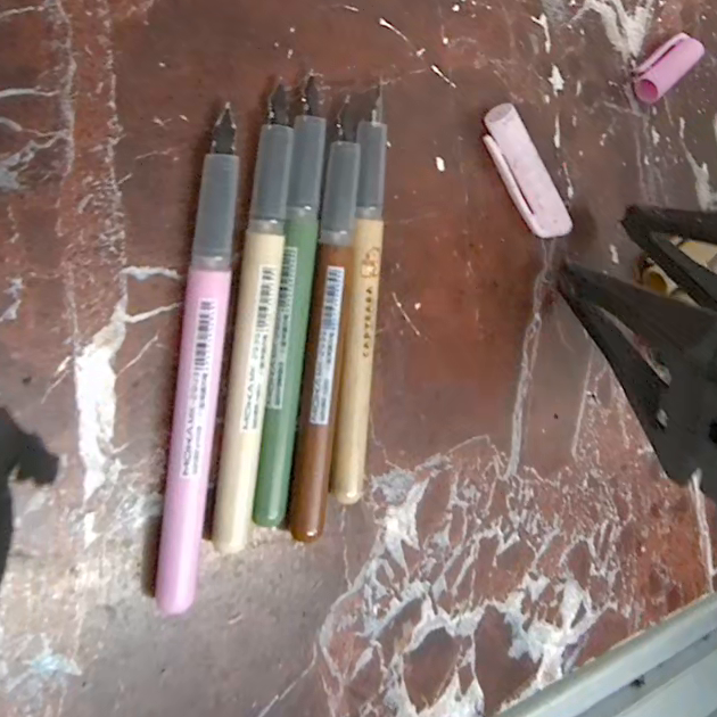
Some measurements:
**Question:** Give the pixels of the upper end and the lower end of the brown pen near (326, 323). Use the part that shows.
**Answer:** (344, 135) and (304, 541)

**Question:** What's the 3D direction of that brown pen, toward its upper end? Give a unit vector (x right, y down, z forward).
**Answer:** (0.10, -0.99, -0.09)

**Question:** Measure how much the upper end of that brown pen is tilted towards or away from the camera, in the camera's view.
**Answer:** towards by 3°

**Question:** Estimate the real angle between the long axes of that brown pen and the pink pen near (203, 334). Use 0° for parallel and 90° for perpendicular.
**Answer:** 3°

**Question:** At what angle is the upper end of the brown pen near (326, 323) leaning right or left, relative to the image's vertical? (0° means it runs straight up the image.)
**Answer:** right by 6°

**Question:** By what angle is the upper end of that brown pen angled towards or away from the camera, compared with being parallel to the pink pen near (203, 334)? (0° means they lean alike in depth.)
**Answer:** away by 1°

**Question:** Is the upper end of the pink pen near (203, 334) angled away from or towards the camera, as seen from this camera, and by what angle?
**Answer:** towards by 6°

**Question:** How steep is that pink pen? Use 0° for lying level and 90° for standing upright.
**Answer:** 1°

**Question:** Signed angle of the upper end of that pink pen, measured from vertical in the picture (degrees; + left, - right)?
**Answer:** -6

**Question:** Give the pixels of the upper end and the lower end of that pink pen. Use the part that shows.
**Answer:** (226, 105) and (174, 614)

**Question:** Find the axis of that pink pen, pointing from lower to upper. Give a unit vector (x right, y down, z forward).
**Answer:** (0.06, -0.99, -0.12)

